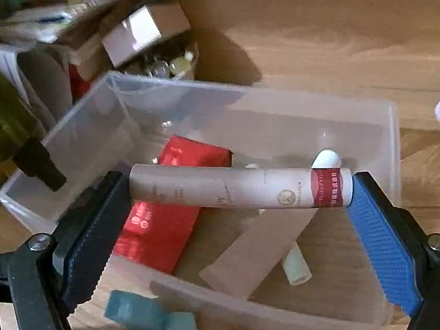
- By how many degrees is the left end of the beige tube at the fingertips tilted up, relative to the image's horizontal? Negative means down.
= 1
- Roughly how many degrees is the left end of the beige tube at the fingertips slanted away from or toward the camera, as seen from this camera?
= Away from the camera by 2 degrees
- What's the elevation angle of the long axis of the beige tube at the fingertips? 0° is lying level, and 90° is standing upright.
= 7 degrees
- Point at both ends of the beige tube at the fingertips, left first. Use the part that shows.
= x=129, y=182 and x=351, y=187
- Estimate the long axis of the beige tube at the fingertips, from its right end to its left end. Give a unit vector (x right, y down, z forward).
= [-1.00, -0.03, 0.09]
